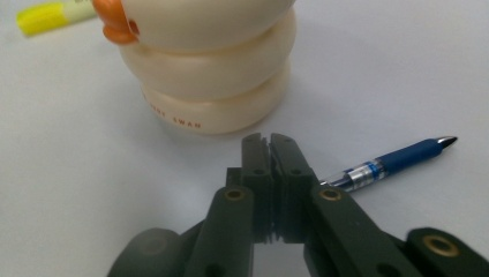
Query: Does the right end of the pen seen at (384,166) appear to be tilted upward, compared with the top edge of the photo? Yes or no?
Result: Yes
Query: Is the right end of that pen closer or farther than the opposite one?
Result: Farther
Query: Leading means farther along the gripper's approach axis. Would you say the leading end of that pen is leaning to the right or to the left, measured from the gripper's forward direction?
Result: To the right
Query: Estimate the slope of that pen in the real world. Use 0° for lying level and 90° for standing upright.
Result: 2°
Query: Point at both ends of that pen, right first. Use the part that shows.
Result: (456,137) and (324,190)
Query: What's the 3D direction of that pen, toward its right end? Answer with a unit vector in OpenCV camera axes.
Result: [0.93, -0.31, 0.19]
